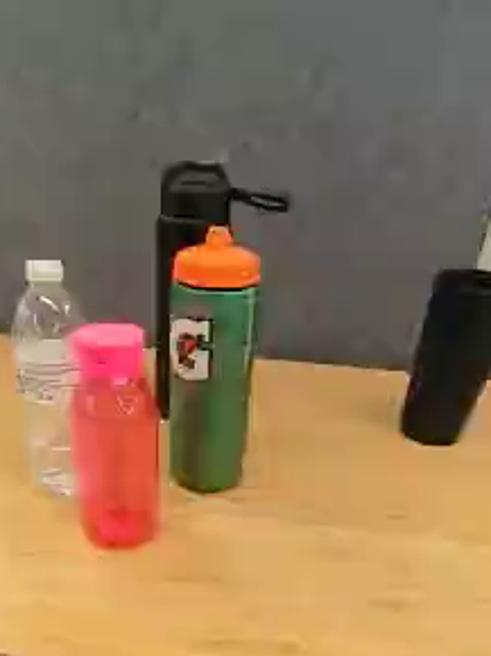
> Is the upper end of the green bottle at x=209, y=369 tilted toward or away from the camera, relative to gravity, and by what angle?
0°
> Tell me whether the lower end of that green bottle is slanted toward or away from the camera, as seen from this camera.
Away
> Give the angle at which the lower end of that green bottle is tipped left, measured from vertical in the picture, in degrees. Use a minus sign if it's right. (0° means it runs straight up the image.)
3
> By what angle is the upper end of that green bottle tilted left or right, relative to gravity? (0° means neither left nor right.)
0°
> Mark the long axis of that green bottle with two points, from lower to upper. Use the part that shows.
x=203, y=492 and x=217, y=227
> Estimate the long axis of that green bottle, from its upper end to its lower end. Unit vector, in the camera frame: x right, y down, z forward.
[-0.07, 0.96, 0.28]
